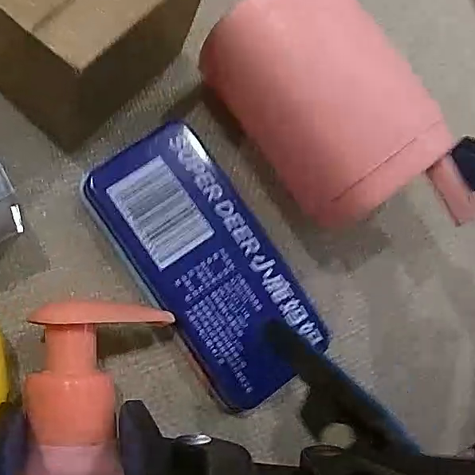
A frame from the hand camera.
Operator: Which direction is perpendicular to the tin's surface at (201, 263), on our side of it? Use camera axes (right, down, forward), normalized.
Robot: [0.28, -0.19, -0.94]
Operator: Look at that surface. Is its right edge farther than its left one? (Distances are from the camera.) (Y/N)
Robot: Y
